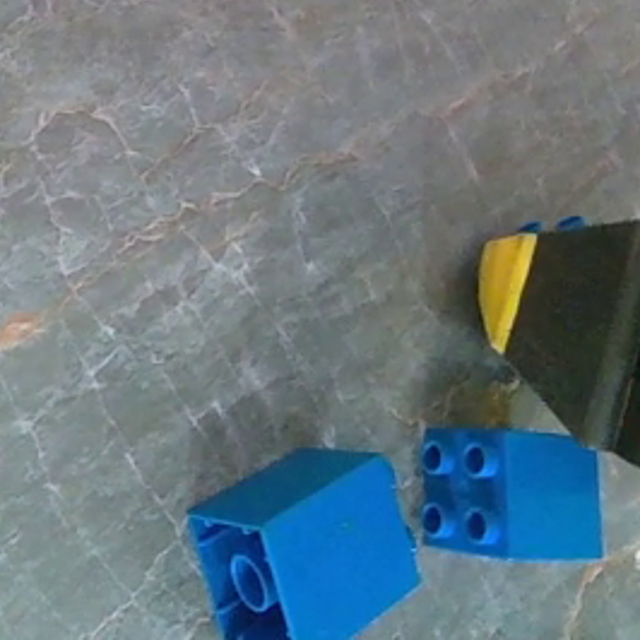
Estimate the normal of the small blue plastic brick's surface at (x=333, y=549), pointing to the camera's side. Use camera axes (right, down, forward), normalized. [0.61, -0.07, -0.79]
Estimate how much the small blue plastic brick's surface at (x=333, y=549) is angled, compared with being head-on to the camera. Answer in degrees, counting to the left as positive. -38
